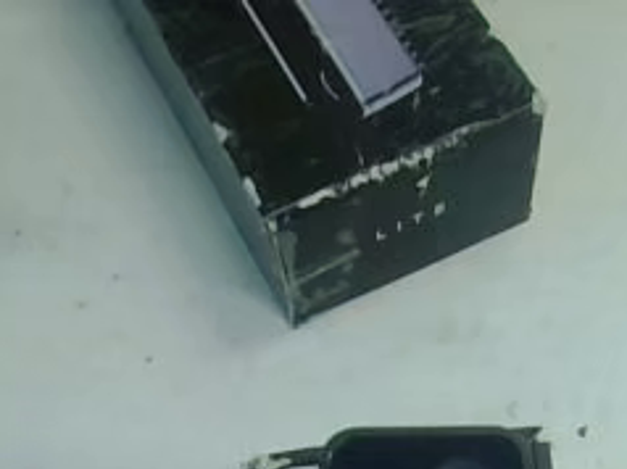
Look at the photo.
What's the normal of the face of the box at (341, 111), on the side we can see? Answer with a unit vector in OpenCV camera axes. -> [-0.10, -0.69, -0.72]
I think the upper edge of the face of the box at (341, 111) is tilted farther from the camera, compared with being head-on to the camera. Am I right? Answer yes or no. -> yes
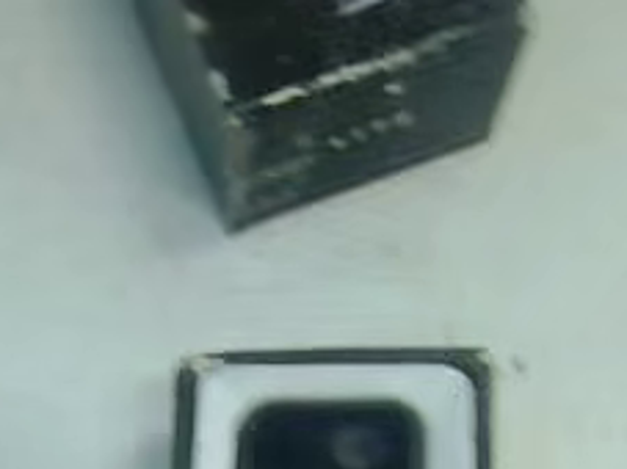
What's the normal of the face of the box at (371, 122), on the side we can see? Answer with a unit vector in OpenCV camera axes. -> [0.42, 0.68, -0.60]
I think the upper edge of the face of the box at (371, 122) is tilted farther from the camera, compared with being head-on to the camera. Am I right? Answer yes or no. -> no
